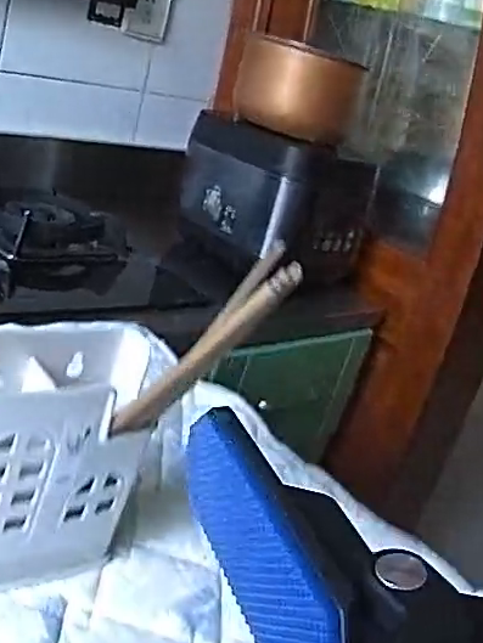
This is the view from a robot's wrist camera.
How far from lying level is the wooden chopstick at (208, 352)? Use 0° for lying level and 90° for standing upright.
62°
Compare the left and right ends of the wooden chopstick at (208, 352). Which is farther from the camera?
left
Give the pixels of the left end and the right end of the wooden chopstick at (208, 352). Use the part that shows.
(113, 436) and (298, 265)
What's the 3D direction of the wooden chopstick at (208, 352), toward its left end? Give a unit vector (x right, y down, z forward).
[-0.66, 0.60, 0.45]
